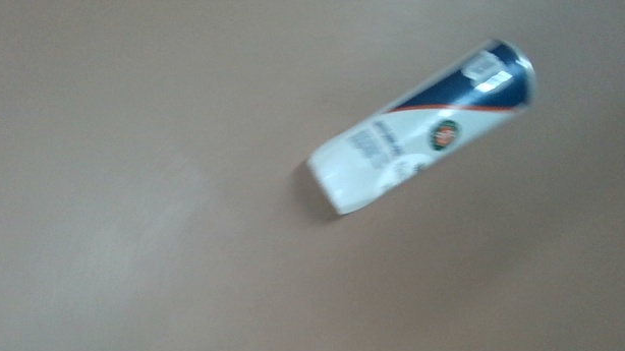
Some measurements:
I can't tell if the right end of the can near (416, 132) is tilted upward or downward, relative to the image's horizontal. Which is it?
up

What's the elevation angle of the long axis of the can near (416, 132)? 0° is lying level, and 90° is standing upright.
2°

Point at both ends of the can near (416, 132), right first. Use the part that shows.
(528, 60) and (323, 190)

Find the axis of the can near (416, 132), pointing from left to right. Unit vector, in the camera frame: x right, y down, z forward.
(0.84, -0.54, 0.01)

